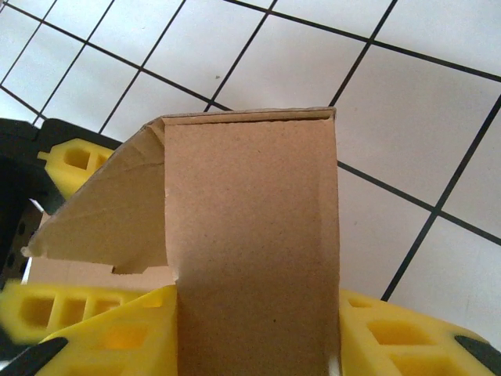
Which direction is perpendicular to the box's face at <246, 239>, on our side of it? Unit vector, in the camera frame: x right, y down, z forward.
x=-0.10, y=-0.12, z=-0.99
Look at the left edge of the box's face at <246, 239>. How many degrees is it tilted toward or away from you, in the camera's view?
away by 6 degrees
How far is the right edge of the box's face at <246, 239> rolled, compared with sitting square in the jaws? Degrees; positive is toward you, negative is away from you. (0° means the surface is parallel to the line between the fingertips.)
5
